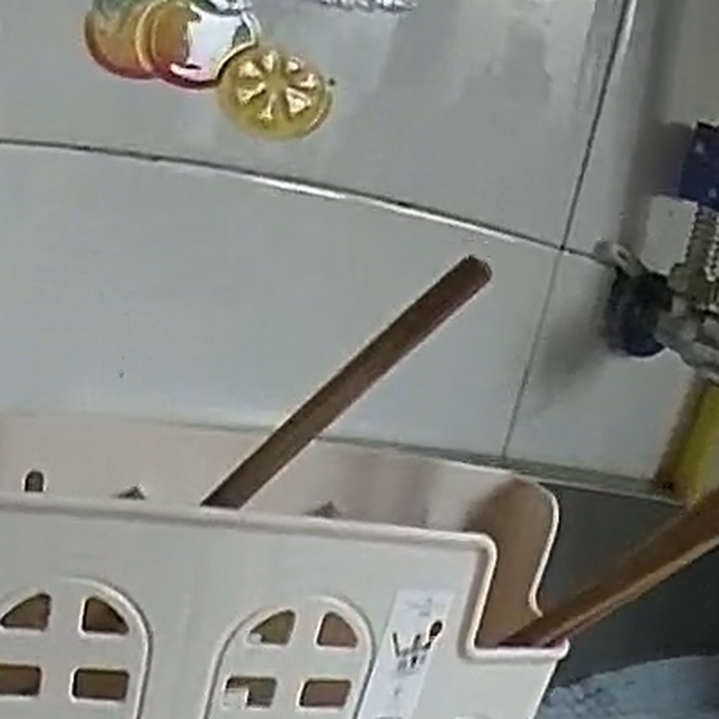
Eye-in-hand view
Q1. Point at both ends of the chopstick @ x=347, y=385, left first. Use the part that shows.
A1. x=212, y=513 and x=486, y=262

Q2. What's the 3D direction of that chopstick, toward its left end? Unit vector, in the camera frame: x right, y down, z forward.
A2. x=-0.69, y=0.67, z=0.26

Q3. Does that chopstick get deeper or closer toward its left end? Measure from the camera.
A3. Deeper

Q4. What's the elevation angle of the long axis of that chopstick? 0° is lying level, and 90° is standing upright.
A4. 58 deg

